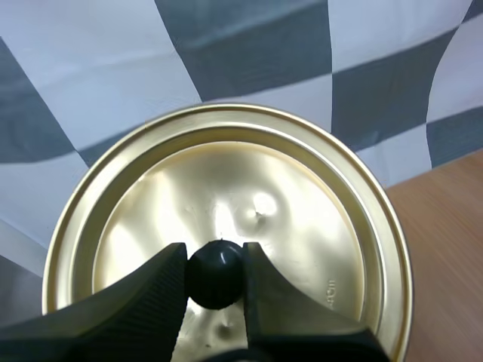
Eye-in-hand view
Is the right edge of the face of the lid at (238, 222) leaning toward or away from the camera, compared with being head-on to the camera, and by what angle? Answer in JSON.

{"direction": "toward", "degrees": 5}

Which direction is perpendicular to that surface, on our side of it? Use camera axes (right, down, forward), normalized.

(-0.07, -0.22, -0.97)

